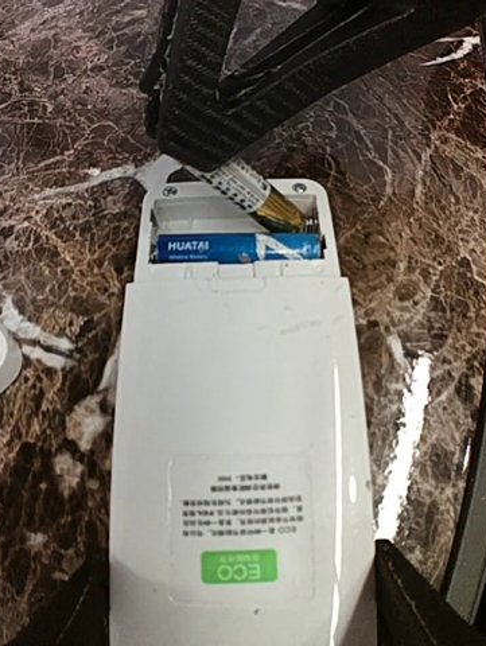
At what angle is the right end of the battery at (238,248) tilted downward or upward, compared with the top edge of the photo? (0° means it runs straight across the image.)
0 degrees
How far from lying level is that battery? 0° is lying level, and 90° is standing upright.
1 degree
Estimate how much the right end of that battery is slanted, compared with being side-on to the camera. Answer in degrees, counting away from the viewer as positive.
-3
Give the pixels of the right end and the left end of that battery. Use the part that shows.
(321,249) and (156,249)
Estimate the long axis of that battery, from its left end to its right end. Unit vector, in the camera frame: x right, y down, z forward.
x=1.00, y=0.01, z=-0.05
